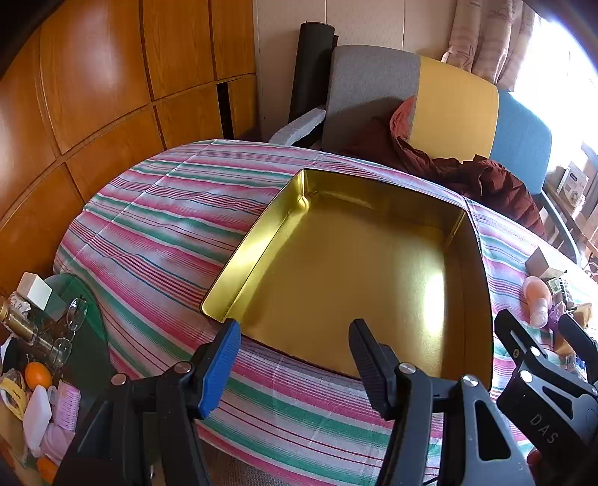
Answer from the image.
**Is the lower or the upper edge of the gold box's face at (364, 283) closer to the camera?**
The lower edge.

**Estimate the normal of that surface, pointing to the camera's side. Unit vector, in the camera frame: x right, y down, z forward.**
[-0.02, -0.69, -0.72]

